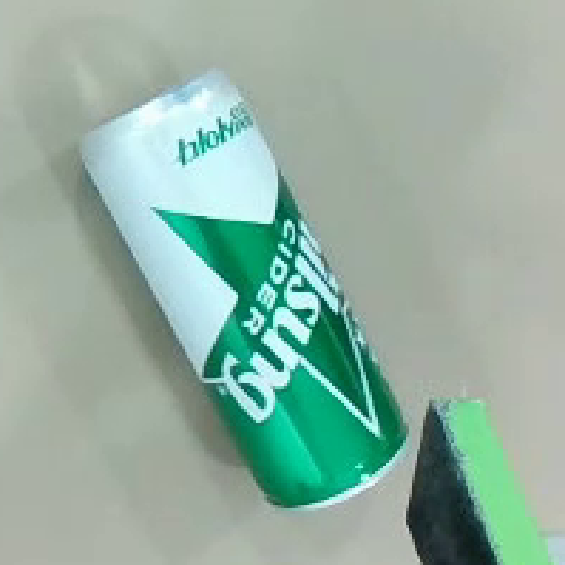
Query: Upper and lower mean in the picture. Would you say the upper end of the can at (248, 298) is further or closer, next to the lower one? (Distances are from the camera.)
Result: closer
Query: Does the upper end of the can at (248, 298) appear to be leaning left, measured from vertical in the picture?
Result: yes
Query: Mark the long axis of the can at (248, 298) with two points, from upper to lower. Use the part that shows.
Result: (145, 102) and (351, 495)
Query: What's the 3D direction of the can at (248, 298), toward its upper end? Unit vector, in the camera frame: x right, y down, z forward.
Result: [-0.45, -0.87, -0.20]
